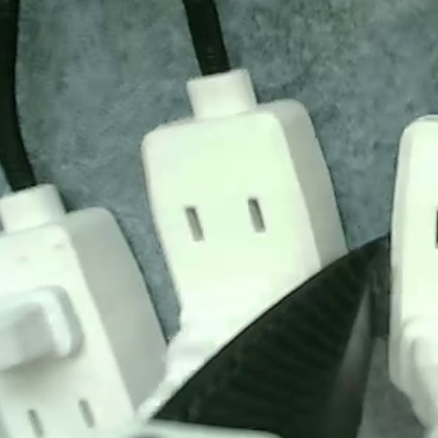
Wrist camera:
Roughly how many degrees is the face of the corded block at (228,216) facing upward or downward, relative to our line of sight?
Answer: downward by 13 degrees
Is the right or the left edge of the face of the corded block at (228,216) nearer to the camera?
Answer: the right edge
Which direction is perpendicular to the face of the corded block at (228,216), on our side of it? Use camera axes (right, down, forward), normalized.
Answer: x=-0.40, y=0.21, z=-0.89
